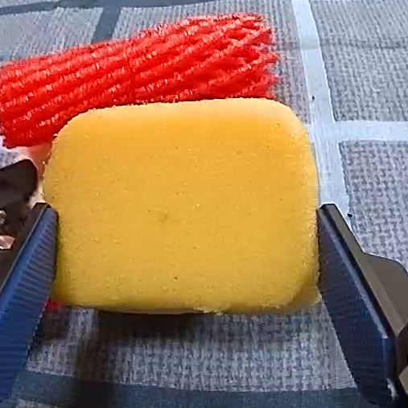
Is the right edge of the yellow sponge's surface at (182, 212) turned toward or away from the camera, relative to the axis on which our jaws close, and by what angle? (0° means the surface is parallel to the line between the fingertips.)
15° toward the camera
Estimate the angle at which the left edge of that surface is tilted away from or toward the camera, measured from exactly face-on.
15° away from the camera
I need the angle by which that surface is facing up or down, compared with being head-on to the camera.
7° up
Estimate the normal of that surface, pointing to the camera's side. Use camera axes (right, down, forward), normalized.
[-0.22, -0.13, -0.97]
